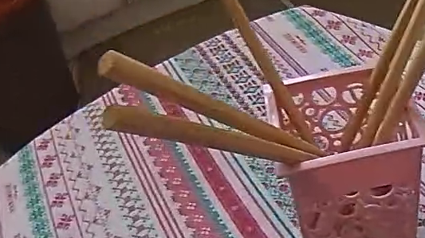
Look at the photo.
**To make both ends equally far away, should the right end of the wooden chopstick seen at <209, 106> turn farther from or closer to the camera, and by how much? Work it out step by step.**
Ends: right <319, 155>; left <99, 60>
Axis, left to right (right, down, forward): x=0.64, y=0.27, z=0.72
Result: turn it closer to the camera by 49 degrees

